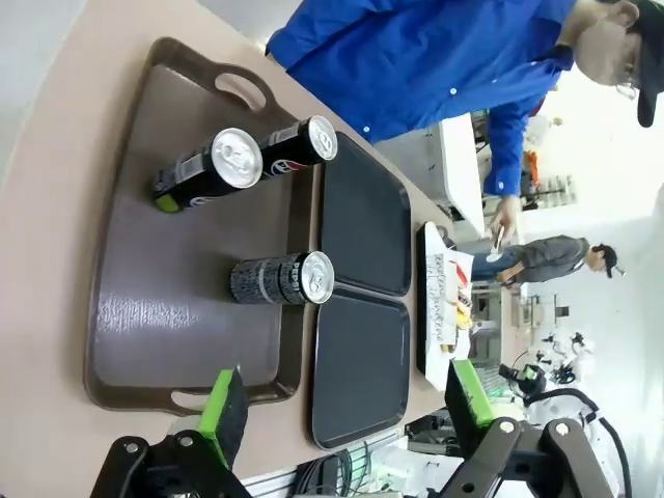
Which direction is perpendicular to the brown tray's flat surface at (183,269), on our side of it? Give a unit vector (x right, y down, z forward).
(0.81, -0.11, -0.58)
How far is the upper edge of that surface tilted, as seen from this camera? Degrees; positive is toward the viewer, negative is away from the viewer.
-5
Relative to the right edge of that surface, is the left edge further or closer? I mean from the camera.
Closer.
